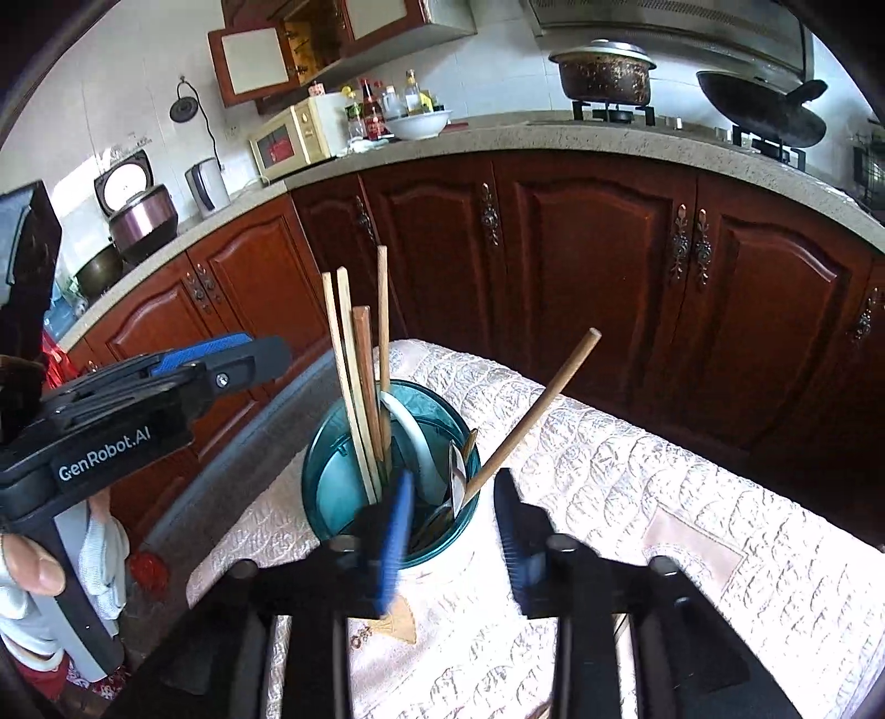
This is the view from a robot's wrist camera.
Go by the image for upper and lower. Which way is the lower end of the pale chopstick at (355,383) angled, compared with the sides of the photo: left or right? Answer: right
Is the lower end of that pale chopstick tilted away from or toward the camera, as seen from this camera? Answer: away
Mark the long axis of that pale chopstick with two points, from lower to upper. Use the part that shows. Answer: (378,497) and (340,267)
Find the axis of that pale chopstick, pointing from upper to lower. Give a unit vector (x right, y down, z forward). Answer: (0.08, 0.97, 0.23)
